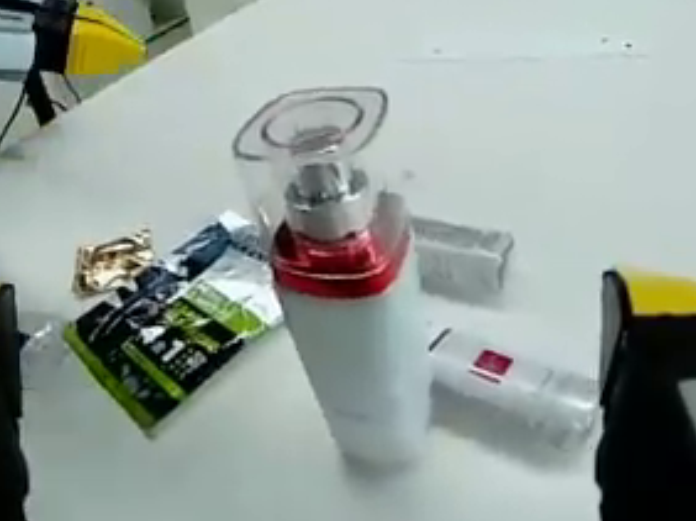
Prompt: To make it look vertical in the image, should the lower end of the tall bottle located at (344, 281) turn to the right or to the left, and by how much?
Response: Turn it left by 16°

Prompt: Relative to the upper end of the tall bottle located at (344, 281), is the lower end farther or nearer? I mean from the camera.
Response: Farther

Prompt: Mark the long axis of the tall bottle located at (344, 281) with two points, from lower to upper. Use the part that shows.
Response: (397, 464) and (292, 93)

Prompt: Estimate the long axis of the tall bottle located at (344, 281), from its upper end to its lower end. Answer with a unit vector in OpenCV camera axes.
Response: [0.21, 0.80, 0.56]

